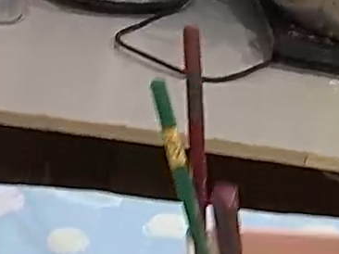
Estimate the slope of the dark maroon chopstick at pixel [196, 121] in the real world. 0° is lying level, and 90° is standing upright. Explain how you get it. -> Ends: lower [202, 218]; upper [189, 25]
Axis, upper to lower (right, down, forward): [0.07, 1.00, 0.07]
Up: [0.13, -0.87, -0.48]
Result: 63 degrees
